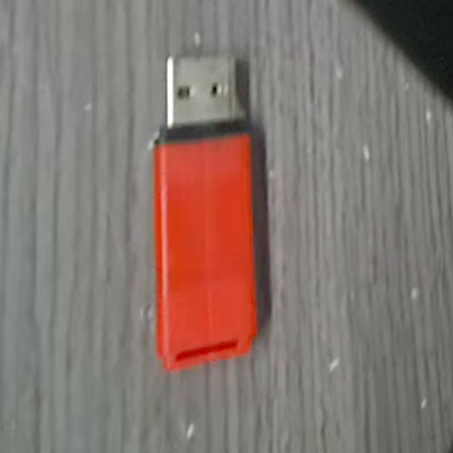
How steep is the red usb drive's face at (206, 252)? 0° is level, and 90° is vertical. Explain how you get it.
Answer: Normal (right, down, forward): (0.07, 0.07, -0.99)
Up: (0.05, 0.06, -1.00)
Result: 1 degree
